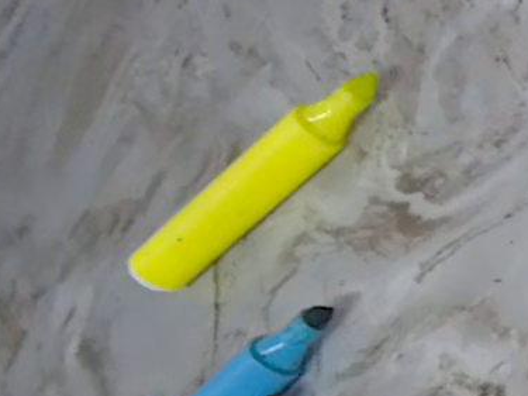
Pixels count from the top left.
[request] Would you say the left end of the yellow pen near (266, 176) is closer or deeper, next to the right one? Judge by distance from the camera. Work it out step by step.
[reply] Ends: left (144, 284); right (377, 77)
Axis, right to left (right, down, forward): (-0.50, 0.53, 0.68)
Result: Deeper.
